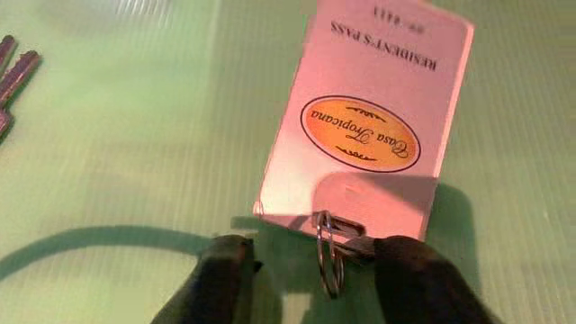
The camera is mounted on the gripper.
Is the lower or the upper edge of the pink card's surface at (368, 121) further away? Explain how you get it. Normal (right, down, forward): x=0.09, y=-0.40, z=-0.91
Result: Upper
